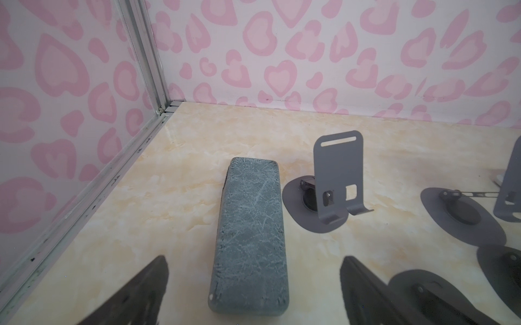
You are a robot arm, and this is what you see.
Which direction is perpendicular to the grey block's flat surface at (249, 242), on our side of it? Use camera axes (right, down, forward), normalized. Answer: [0.14, -0.71, -0.69]
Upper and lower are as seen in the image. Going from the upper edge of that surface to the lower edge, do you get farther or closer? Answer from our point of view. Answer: closer
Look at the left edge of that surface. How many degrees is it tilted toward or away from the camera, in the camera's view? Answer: 6 degrees toward
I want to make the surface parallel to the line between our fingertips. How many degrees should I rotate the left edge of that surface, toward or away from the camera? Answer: turn it 7 degrees away from the camera
